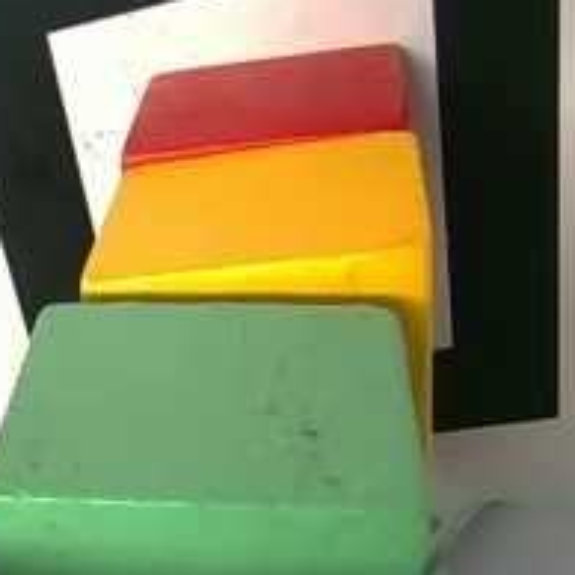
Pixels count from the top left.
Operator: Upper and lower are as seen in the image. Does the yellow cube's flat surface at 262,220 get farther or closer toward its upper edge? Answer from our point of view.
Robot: farther
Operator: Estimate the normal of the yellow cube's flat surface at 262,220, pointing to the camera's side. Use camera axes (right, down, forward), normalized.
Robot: x=-0.06, y=-0.92, z=-0.40
